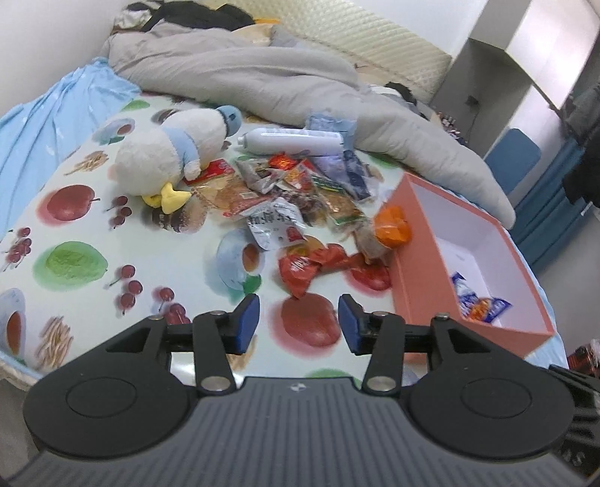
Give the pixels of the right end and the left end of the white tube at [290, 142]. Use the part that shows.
[343, 145] and [237, 141]

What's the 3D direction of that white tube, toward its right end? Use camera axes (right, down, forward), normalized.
x=0.95, y=-0.08, z=0.31

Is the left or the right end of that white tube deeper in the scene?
Right.

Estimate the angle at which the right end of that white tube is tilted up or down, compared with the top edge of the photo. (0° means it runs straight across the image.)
Down by 2°.

